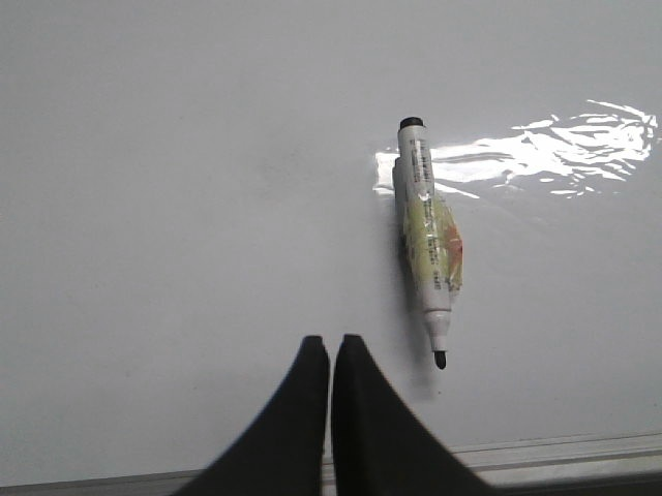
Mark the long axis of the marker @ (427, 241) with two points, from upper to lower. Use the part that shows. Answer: (407, 118) and (448, 367)
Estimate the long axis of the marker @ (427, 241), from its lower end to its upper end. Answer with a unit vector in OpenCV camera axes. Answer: (-0.10, -0.96, 0.26)
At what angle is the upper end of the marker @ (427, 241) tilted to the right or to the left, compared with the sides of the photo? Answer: to the left by 9°
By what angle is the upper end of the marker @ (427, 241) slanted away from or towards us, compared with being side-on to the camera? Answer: away from us by 16°
